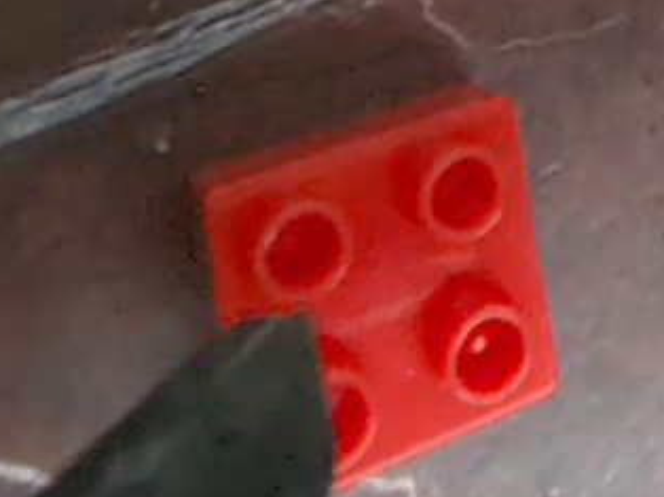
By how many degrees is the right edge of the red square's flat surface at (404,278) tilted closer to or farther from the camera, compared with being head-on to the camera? farther from the camera by 12°
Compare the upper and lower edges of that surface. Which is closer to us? the upper edge
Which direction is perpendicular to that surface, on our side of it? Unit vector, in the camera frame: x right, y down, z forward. (0.16, 0.13, -0.98)
